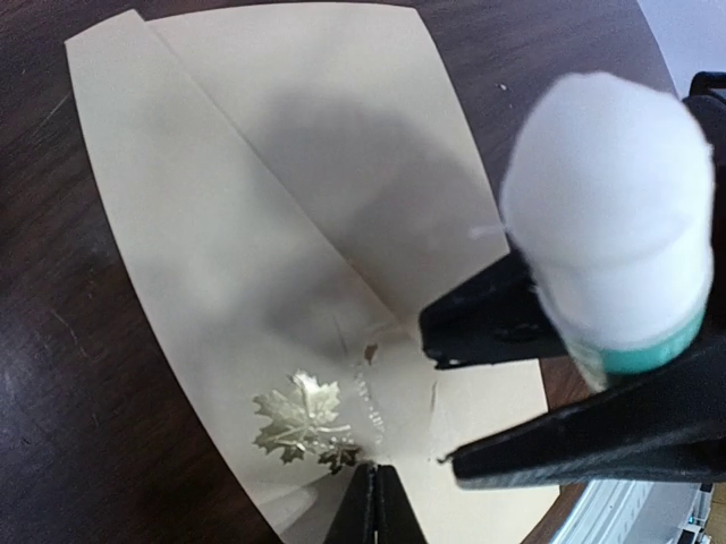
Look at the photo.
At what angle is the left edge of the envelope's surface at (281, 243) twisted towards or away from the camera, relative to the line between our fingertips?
32° towards
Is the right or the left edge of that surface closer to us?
left
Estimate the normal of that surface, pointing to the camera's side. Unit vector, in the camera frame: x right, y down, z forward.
(0.50, -0.05, -0.87)
